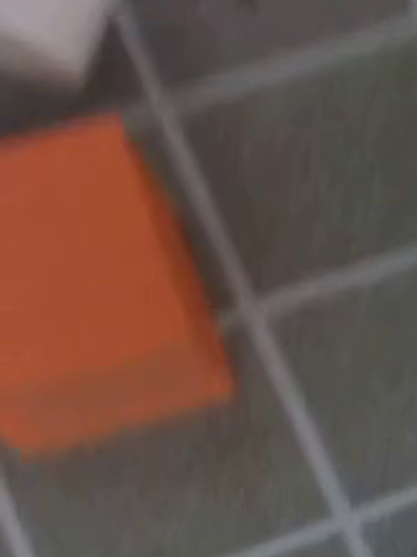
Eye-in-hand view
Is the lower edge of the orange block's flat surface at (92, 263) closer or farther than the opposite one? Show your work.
Normal (right, down, forward): (-0.19, -0.36, -0.91)
Result: closer
